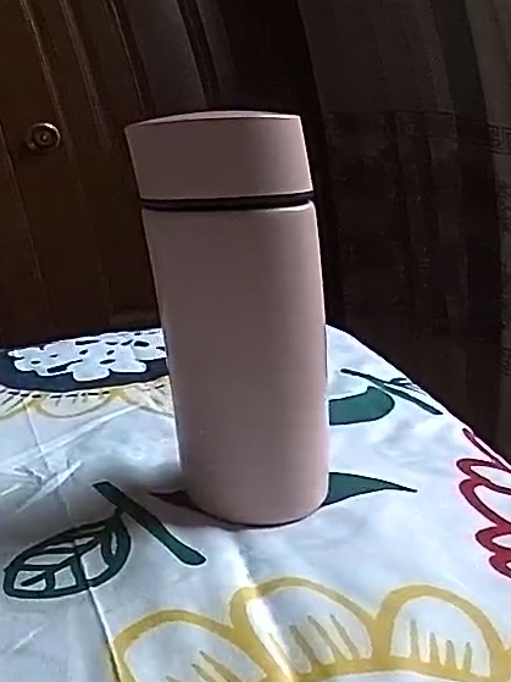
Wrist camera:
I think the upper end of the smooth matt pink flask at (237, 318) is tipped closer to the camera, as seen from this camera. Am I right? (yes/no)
Yes
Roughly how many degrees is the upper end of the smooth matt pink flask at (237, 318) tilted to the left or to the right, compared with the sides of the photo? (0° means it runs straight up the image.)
Left by 8°
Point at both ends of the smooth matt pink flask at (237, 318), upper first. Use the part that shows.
(199, 112) and (257, 529)
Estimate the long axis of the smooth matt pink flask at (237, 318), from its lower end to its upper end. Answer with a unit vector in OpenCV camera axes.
x=-0.07, y=-0.95, z=-0.30
